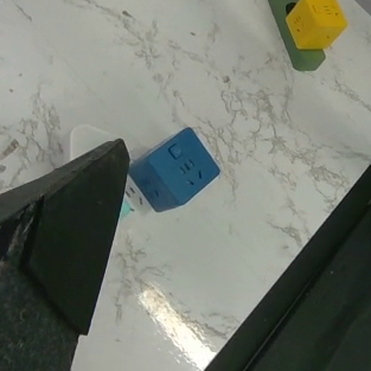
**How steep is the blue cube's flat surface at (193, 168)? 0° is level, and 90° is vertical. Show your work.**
Normal (right, down, forward): [0.42, -0.14, -0.90]
Up: [0.28, -0.34, -0.90]
Result: 14 deg

